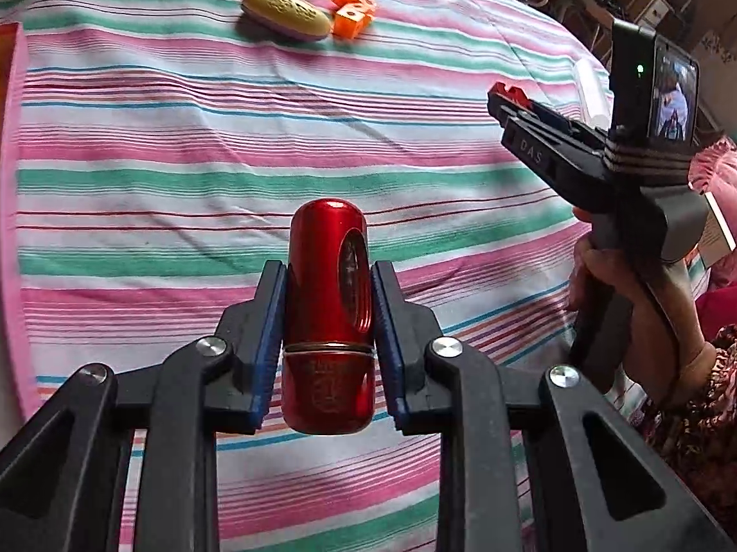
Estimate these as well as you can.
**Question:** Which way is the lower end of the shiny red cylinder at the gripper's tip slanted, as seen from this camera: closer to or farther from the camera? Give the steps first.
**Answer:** Ends: lower [327, 434]; upper [325, 199]
Axis, upper to lower (right, down, forward): [0.06, 0.95, -0.32]
Result: closer to the camera

